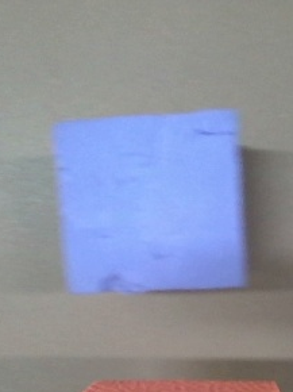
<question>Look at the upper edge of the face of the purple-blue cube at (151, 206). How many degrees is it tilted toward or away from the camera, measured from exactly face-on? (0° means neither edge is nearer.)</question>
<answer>away by 4 degrees</answer>
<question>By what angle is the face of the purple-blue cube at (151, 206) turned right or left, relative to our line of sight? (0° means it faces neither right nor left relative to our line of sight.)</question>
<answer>left by 5 degrees</answer>
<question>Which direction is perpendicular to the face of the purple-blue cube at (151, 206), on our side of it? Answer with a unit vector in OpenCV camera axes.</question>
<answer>x=-0.10, y=-0.08, z=-0.99</answer>
